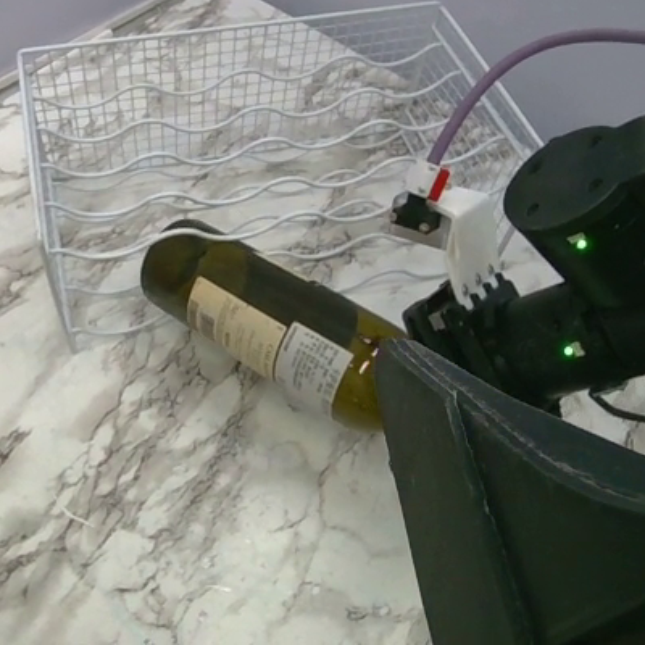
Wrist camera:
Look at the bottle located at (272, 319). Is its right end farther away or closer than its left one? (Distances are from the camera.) Closer.
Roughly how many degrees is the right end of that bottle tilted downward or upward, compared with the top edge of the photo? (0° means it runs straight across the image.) Down by 30 deg.
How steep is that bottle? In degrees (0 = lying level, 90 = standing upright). 9 deg.
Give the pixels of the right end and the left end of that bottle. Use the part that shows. (400, 393) and (149, 247)
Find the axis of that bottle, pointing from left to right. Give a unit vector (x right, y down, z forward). x=0.82, y=0.46, z=-0.34
